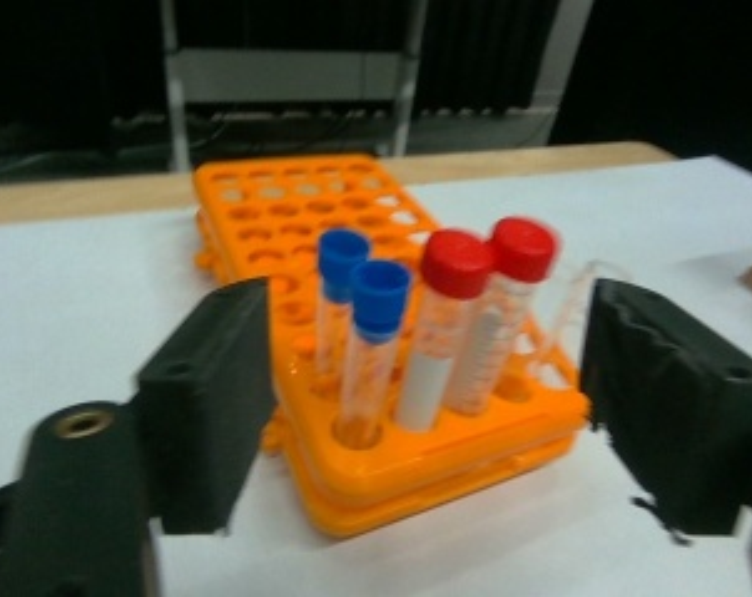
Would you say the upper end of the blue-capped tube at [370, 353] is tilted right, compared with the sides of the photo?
Yes.

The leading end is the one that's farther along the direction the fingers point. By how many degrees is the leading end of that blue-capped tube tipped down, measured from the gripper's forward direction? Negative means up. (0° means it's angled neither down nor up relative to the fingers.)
64

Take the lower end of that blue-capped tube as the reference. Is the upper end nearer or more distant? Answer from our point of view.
Nearer.

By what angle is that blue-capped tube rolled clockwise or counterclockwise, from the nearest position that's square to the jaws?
Clockwise by 7°.

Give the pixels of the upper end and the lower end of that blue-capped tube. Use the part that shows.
[385, 261] and [354, 448]

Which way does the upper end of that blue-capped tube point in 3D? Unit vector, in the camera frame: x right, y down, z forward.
x=0.11, y=-0.72, z=-0.68

